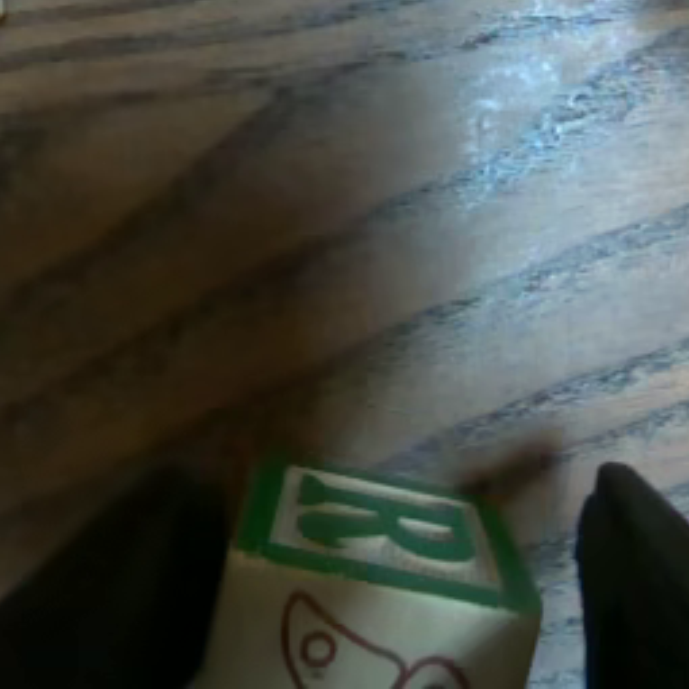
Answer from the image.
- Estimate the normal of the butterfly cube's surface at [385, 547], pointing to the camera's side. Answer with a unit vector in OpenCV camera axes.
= x=0.21, y=-0.96, z=-0.18
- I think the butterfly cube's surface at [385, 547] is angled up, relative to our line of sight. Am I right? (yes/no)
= Yes
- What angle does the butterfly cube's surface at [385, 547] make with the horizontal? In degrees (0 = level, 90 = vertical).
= 90 deg
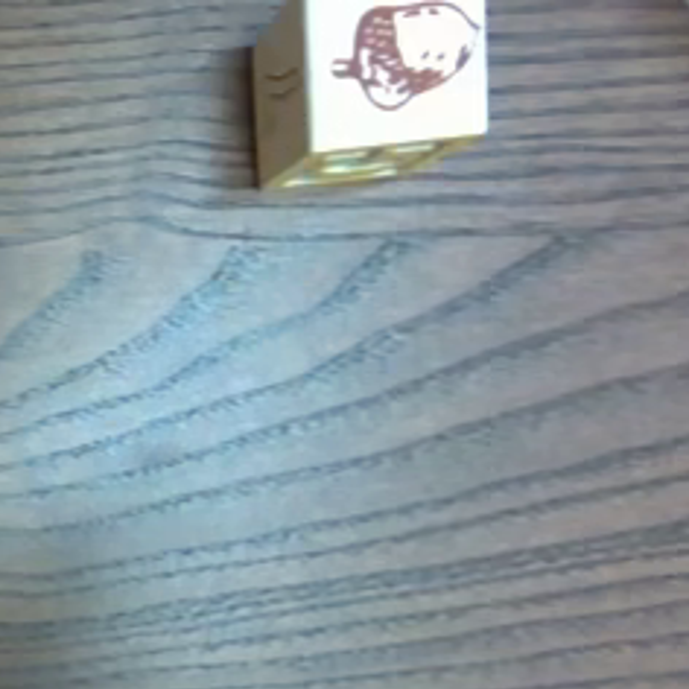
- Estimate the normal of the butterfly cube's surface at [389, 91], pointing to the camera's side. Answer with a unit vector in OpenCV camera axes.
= x=0.38, y=-0.05, z=-0.92
